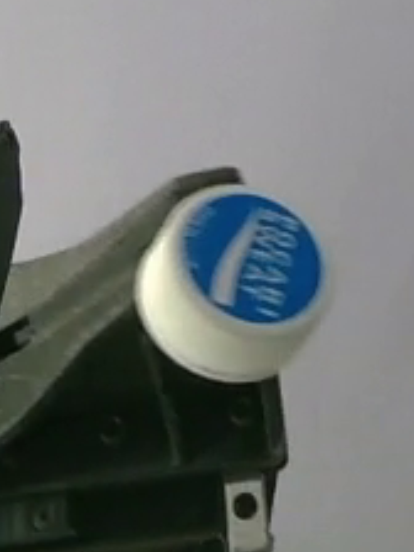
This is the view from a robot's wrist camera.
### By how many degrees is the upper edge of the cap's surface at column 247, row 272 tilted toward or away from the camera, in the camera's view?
Away from the camera by 32°

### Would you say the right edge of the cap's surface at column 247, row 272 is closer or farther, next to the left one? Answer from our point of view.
Farther

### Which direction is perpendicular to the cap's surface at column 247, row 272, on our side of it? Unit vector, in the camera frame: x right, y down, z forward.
(0.18, -0.51, -0.84)

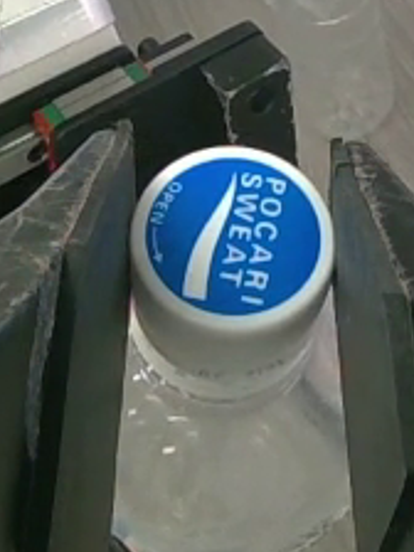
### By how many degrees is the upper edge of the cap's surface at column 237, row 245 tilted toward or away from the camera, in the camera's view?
Away from the camera by 25°

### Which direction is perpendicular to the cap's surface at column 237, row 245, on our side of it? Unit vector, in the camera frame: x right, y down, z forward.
(0.08, -0.39, -0.92)

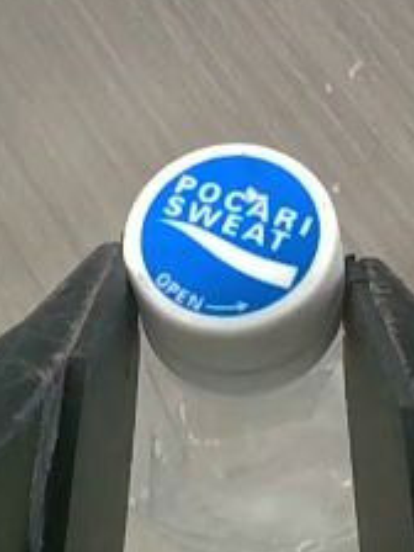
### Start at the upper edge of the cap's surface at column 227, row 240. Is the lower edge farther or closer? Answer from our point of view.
Closer

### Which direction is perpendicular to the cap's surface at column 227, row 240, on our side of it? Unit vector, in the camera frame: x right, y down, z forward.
(-0.11, -0.39, -0.91)

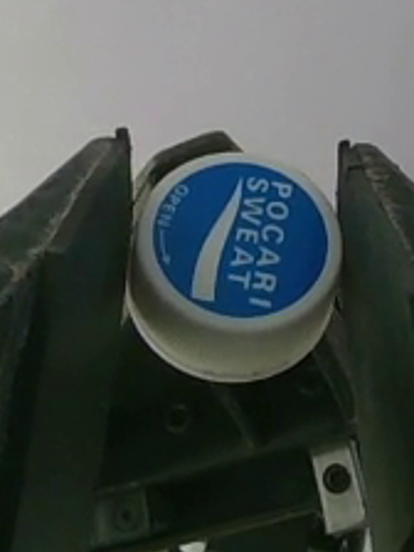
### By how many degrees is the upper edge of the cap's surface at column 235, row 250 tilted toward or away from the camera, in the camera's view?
Away from the camera by 31°

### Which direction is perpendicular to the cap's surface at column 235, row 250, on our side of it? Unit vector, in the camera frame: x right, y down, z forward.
(-0.08, -0.49, -0.87)

